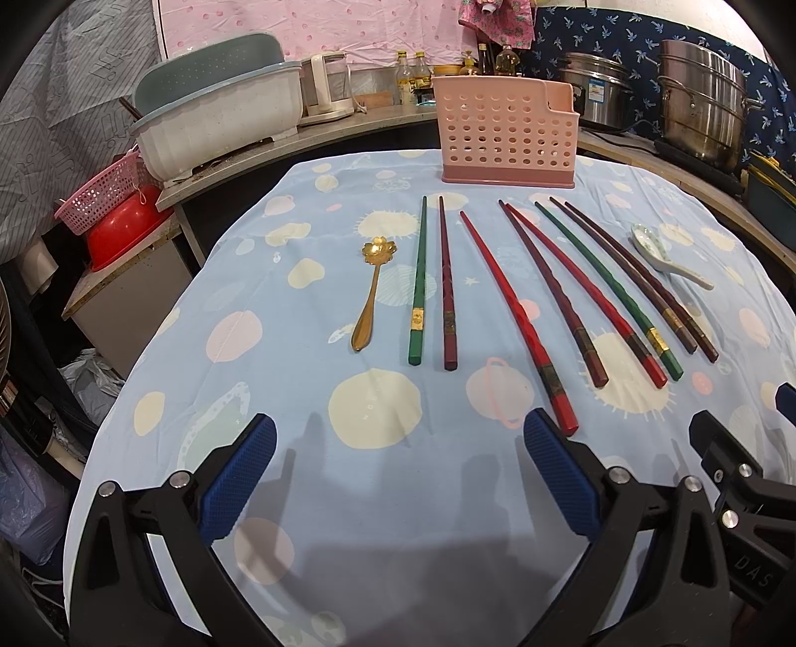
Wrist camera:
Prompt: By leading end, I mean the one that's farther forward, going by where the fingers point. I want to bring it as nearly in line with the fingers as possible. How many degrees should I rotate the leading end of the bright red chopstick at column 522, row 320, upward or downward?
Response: Turn it down by 28 degrees.

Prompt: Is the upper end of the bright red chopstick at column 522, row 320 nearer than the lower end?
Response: Nope.

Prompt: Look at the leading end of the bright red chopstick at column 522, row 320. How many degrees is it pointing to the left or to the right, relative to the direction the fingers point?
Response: Left by 4 degrees.

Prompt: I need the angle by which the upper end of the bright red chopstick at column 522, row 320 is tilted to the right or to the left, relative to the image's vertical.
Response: Left by 27 degrees.

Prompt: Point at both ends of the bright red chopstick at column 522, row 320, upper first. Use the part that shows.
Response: column 461, row 212 and column 572, row 434

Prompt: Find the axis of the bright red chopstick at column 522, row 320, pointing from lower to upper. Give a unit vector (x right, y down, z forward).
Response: (-0.06, -0.68, 0.73)

